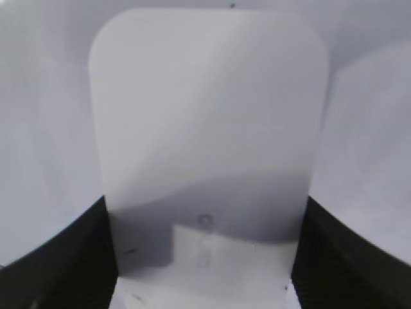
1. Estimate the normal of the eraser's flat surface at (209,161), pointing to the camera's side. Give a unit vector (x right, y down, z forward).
[-0.04, 0.37, -0.93]
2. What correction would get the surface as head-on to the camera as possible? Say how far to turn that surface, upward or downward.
Turn it 23° up.
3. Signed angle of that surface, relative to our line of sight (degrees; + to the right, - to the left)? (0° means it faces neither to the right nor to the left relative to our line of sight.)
-2
